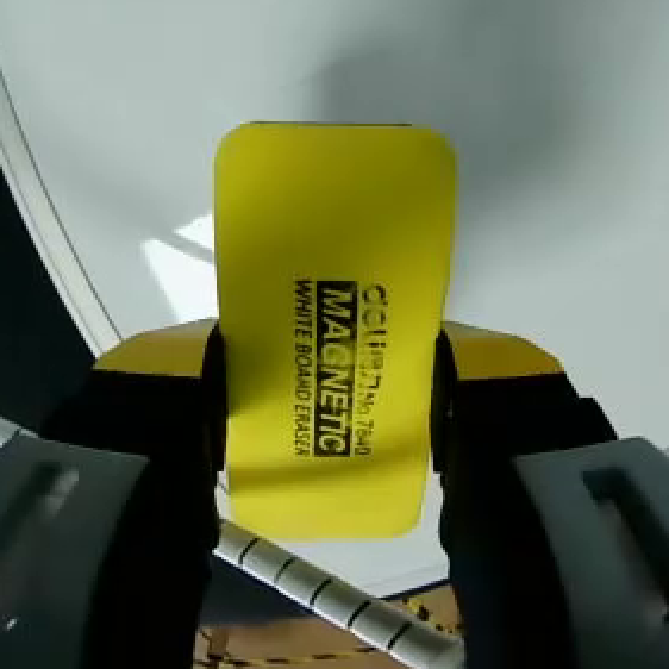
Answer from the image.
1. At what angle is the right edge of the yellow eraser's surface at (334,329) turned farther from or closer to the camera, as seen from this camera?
farther from the camera by 1 degree
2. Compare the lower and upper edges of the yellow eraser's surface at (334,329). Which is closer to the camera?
the upper edge
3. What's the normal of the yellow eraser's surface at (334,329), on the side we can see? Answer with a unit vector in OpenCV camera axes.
(0.02, 0.34, -0.94)
